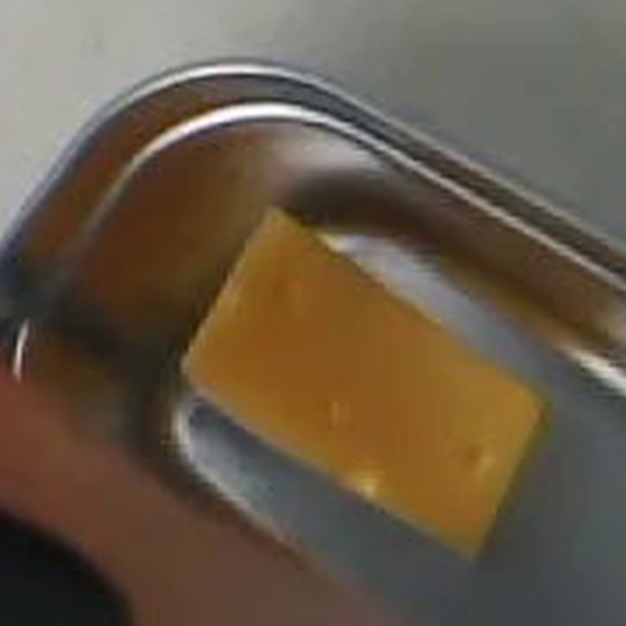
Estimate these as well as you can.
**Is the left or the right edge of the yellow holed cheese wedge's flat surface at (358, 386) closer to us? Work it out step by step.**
Normal (right, down, forward): [0.61, 0.31, -0.73]
Result: left

